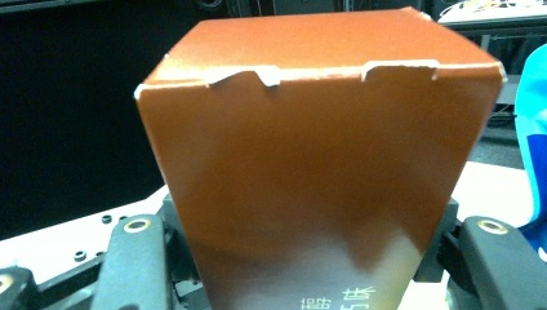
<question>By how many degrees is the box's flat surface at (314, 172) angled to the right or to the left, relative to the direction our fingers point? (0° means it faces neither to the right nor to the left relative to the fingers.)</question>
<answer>1° left</answer>
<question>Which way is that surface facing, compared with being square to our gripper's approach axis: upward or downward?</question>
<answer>Down</answer>
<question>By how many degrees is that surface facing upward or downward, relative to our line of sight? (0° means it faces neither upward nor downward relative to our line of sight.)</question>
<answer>39° down</answer>
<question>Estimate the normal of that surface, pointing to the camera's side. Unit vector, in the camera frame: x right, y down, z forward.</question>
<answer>[-0.01, 0.58, -0.82]</answer>
